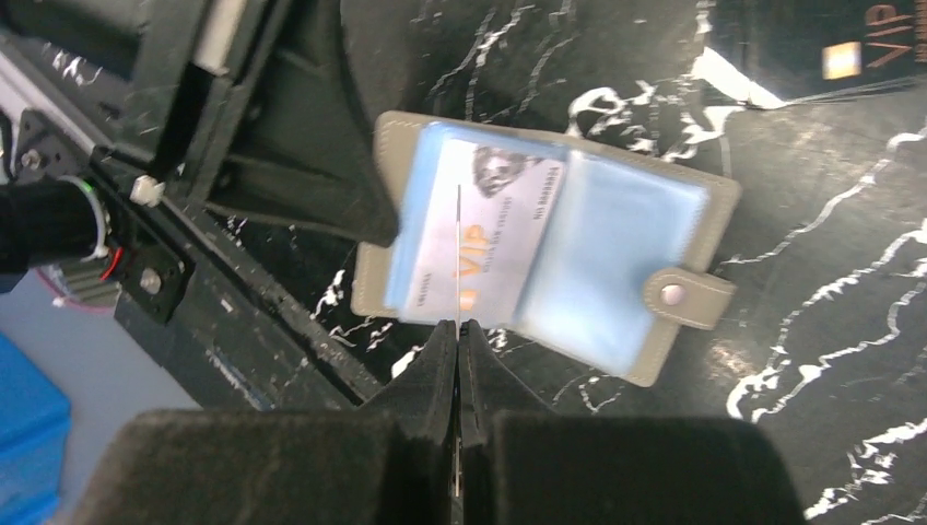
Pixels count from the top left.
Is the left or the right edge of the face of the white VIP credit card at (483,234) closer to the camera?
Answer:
the left edge
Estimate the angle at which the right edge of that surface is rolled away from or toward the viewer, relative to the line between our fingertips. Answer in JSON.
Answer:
{"direction": "away", "degrees": 7}
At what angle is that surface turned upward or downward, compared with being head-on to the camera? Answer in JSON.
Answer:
{"direction": "down", "degrees": 28}
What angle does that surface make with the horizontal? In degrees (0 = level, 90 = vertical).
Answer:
35°
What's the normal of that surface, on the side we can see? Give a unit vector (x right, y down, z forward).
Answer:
x=0.13, y=0.52, z=-0.85
